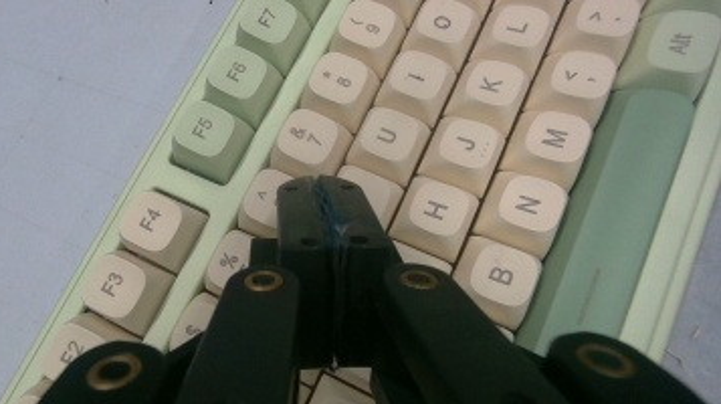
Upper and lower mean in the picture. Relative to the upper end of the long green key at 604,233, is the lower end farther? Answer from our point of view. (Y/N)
N

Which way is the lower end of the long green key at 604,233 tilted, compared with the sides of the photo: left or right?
Left.

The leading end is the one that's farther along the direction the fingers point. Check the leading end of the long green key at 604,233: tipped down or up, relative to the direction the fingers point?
Up.

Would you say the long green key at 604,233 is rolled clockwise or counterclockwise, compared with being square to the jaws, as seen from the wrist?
Clockwise.

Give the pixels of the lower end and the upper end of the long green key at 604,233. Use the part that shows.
555,359 and 661,90

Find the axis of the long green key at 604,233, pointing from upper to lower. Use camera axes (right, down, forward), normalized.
x=-0.43, y=0.84, z=-0.32

